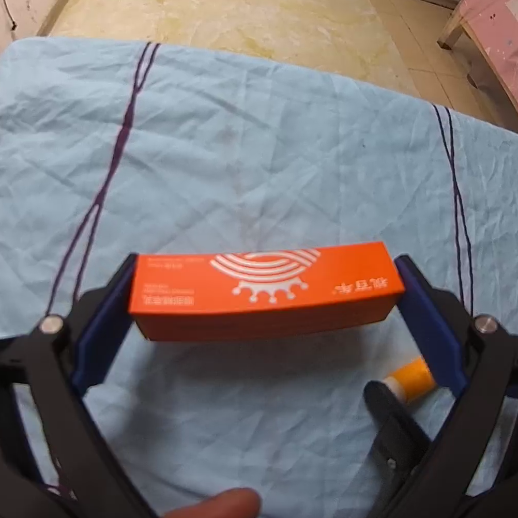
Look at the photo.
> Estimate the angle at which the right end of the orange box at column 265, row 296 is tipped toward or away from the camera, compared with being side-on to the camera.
away from the camera by 7°
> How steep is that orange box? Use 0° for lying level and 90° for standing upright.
3°
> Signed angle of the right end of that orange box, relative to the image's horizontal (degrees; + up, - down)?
5
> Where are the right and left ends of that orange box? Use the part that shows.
column 403, row 277 and column 127, row 300
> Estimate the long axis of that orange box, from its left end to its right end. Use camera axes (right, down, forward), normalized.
[0.99, -0.07, 0.10]
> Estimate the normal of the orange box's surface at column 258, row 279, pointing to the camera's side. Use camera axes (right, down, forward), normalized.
[0.05, -0.57, -0.82]
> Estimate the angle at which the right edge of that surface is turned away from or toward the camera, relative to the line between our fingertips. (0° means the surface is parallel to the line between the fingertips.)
away from the camera by 3°
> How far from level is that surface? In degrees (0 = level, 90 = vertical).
23°
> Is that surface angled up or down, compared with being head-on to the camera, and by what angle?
up by 31°
